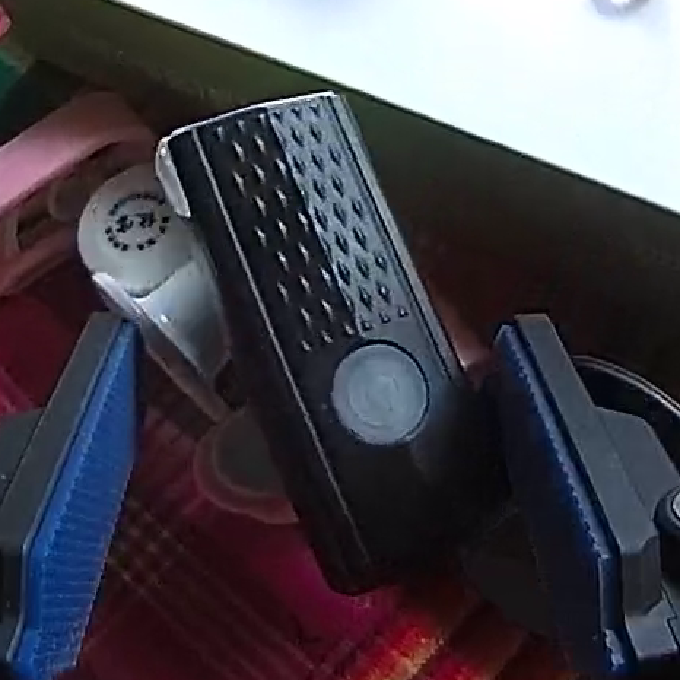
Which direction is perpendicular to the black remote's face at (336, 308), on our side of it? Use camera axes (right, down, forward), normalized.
[0.29, -0.23, -0.93]
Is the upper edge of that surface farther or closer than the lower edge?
Farther
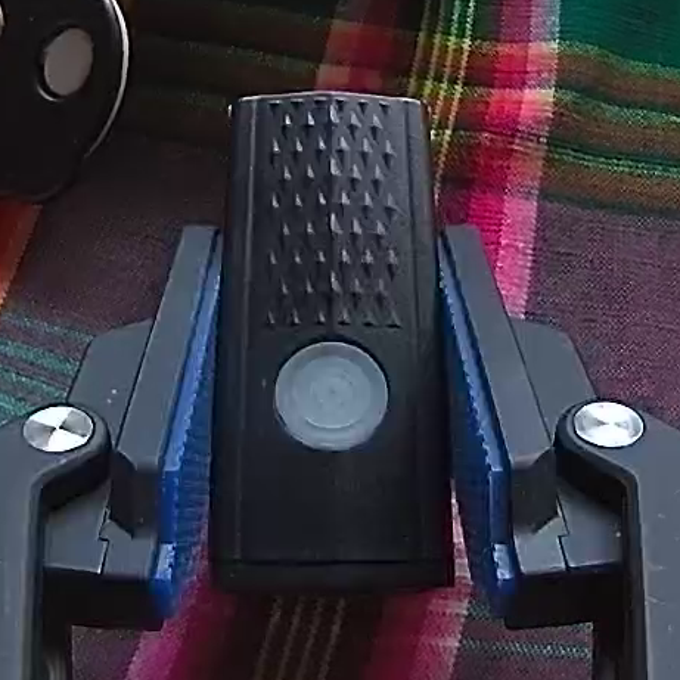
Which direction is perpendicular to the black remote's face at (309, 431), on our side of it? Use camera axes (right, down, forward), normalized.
[0.00, -0.27, -0.96]
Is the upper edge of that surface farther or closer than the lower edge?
Farther
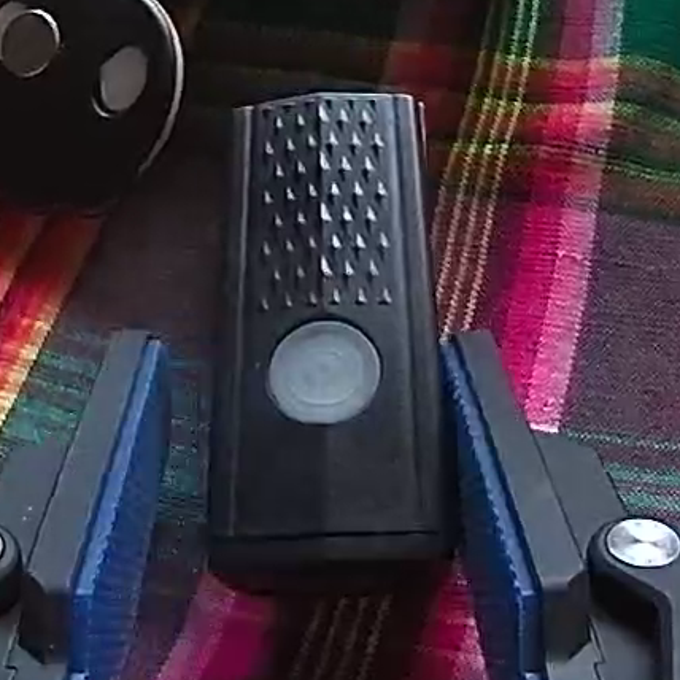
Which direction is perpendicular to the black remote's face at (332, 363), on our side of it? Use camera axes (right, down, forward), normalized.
[-0.06, -0.44, -0.90]
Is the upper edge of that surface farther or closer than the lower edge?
Farther
